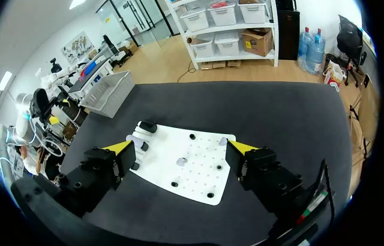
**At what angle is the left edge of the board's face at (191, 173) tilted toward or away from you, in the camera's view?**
18° away.

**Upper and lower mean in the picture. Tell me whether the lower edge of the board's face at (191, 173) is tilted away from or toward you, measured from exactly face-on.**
Toward.

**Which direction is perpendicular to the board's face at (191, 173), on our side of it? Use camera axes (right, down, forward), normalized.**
(-0.31, -0.50, -0.80)

